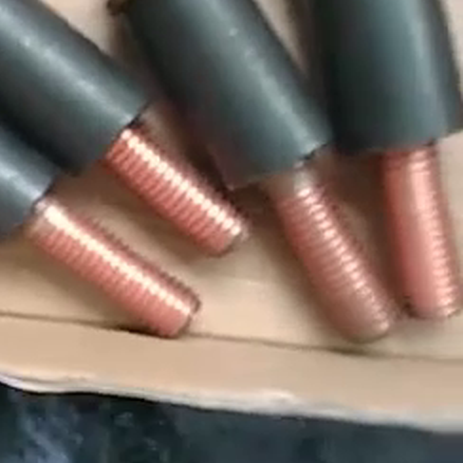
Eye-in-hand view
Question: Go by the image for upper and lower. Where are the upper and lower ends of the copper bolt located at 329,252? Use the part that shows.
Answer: 286,170 and 374,339

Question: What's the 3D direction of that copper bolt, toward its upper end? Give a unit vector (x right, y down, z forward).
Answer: (-0.43, -0.87, -0.24)

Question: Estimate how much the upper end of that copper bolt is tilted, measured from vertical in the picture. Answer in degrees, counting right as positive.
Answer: -28

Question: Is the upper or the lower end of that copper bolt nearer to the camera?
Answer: The upper end

